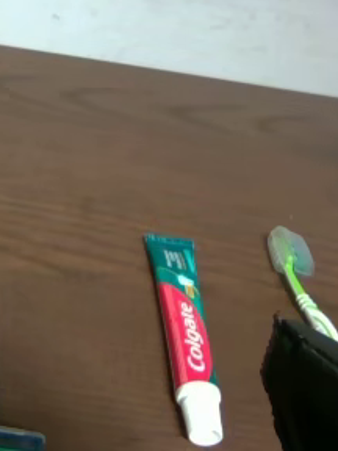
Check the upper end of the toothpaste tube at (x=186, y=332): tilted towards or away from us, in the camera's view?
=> away from us
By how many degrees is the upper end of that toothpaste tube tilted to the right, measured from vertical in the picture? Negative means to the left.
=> -9
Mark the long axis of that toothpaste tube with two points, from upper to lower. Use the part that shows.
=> (x=170, y=232) and (x=204, y=445)
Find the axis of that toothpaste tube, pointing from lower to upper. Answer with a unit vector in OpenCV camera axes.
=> (-0.10, -0.67, 0.73)
